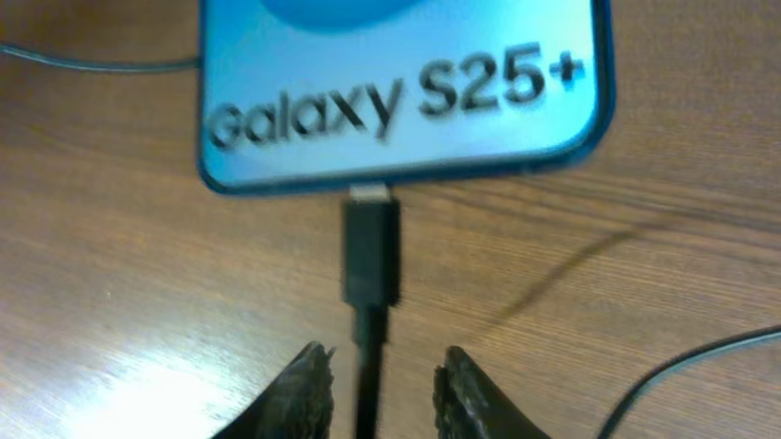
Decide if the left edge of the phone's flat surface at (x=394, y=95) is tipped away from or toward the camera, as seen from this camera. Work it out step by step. Normal (right, down, forward): x=-0.35, y=-0.06, z=-0.93
Result: Away from the camera
